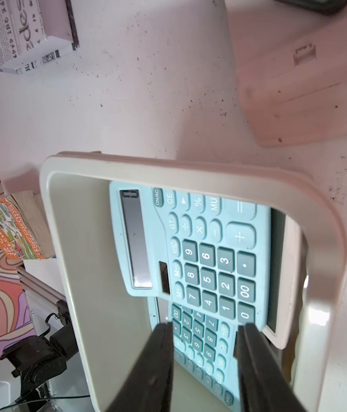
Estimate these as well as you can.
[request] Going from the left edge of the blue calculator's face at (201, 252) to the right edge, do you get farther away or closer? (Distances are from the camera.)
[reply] Closer.
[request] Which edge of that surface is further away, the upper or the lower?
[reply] Lower.
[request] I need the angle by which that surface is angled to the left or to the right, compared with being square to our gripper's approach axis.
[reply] 27° left.
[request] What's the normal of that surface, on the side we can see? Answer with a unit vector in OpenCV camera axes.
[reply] [-0.58, 0.29, -0.77]
